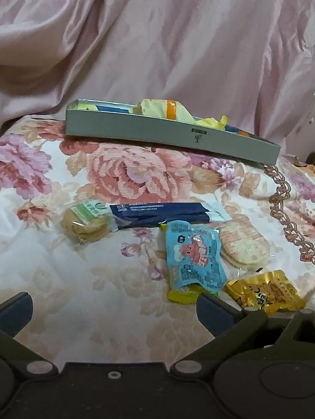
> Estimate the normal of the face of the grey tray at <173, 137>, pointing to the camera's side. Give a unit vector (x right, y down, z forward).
[0.21, 0.59, -0.78]
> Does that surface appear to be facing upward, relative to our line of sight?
No.
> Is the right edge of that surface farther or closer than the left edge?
Farther.
